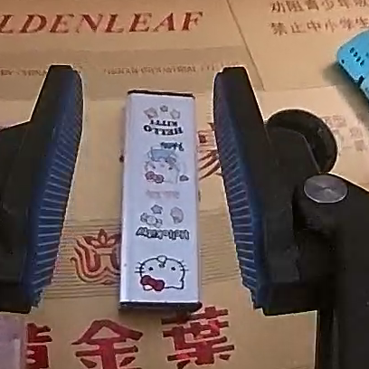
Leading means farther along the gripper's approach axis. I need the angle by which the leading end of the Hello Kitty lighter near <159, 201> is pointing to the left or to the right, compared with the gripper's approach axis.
Right by 1 degree.
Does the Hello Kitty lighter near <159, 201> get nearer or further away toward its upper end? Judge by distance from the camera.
Further away.
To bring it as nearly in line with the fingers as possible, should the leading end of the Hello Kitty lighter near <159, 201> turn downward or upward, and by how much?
Turn it down by 28 degrees.
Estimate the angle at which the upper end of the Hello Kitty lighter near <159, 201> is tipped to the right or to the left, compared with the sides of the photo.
0 degrees.
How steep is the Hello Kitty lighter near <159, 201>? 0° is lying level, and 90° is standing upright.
5 degrees.
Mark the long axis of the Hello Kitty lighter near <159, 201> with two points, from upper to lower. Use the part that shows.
<159, 90> and <159, 311>
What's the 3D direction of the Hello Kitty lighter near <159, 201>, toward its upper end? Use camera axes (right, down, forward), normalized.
[-0.03, -0.93, 0.37]
